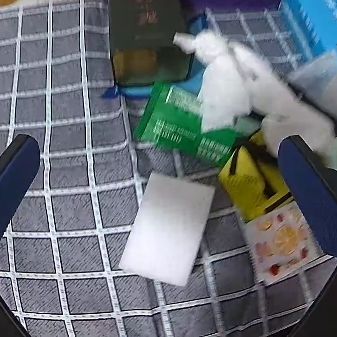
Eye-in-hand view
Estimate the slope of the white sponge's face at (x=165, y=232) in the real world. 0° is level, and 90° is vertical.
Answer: 5°
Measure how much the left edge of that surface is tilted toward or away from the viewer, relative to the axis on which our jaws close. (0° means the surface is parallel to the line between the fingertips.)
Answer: away by 2°
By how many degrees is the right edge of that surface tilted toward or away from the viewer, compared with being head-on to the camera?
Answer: 0°
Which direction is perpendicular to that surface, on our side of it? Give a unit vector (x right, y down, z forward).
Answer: x=0.01, y=-0.22, z=-0.98
